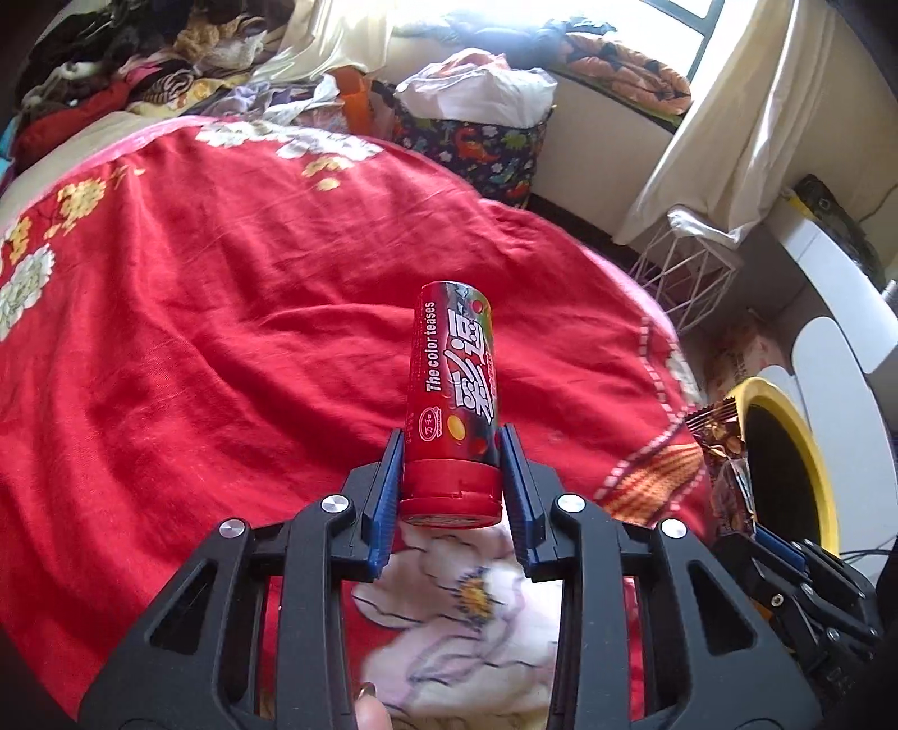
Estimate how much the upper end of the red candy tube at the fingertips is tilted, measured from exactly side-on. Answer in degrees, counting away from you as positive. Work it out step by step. Ends: upper 458,281; lower 446,530
Axis, lower to upper (right, down, forward): [0.05, -0.86, 0.51]
Result: 27
